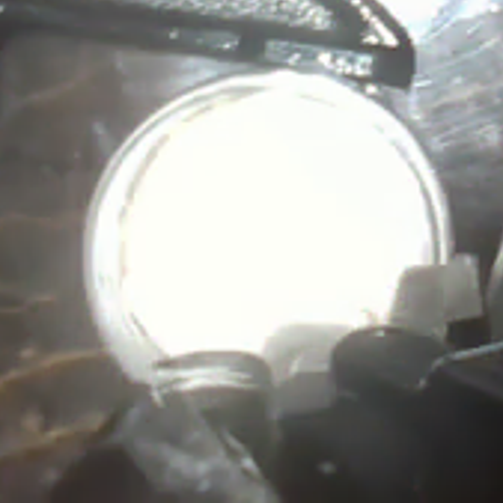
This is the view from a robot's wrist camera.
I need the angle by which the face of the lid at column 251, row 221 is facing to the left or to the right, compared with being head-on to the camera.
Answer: 6° left.
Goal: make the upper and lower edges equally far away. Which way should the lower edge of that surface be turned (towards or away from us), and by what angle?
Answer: 0°.
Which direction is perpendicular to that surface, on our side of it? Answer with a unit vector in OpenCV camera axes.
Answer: x=-0.10, y=0.02, z=-1.00
